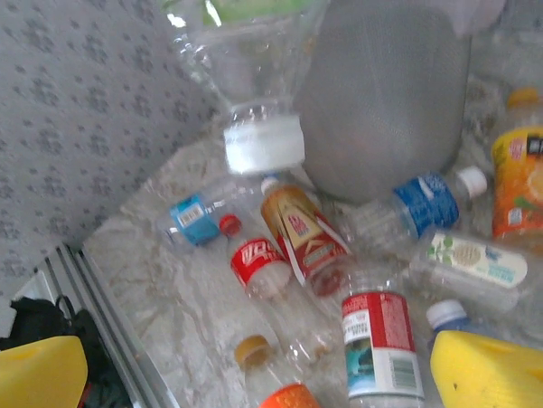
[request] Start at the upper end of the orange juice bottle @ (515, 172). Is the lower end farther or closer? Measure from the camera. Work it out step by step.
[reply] Ends: lower (514, 253); upper (517, 89)
Axis, upper to lower (right, down, forward): x=-0.32, y=0.81, z=-0.49
Result: Closer.
